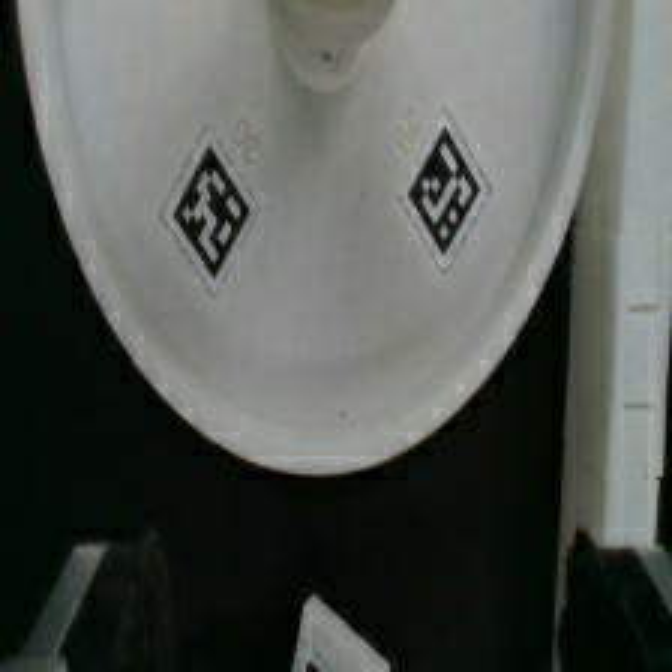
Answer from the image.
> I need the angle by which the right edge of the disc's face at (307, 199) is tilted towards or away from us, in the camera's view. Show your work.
Normal (right, down, forward): [0.05, 0.15, -0.99]
Result: 0°
